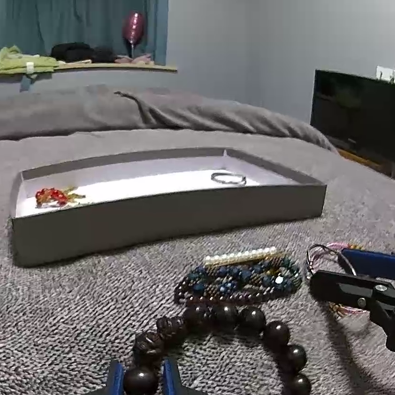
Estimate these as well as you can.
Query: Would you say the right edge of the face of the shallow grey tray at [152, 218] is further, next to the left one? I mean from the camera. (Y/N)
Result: Y
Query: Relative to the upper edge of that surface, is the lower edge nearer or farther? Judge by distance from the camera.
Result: farther
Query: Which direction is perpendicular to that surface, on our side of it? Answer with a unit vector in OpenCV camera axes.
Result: x=0.50, y=0.29, z=-0.82
